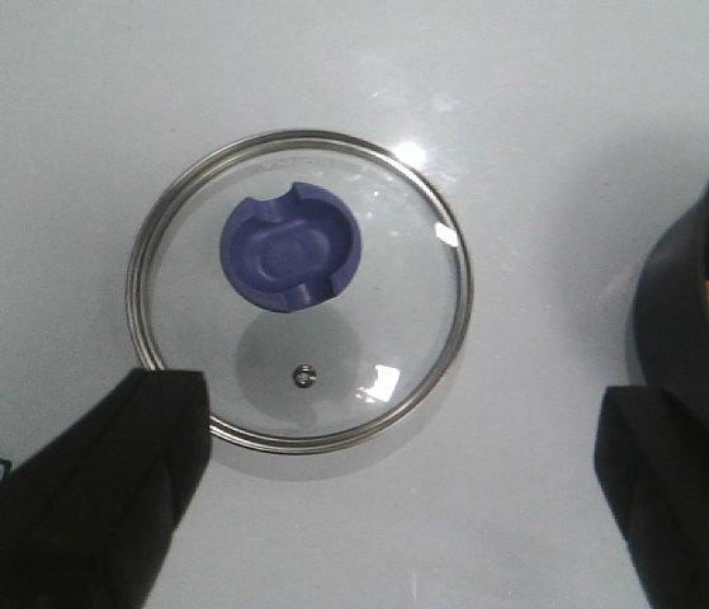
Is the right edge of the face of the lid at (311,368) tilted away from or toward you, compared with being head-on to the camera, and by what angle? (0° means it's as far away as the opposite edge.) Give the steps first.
Normal (right, down, forward): x=-0.04, y=-0.28, z=-0.96
Result: 6° toward.
